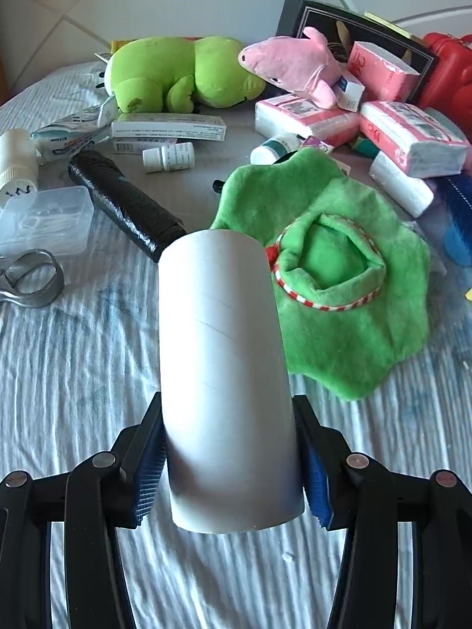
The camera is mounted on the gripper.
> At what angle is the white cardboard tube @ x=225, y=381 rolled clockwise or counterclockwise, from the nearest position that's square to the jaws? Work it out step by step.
Ends: upper x=211, y=229; lower x=241, y=531
Axis, lower to upper (right, down, forward): x=-0.11, y=-0.91, z=0.39
Fingers: x=-0.02, y=-0.24, z=0.97
Result: Counterclockwise by 7 deg.
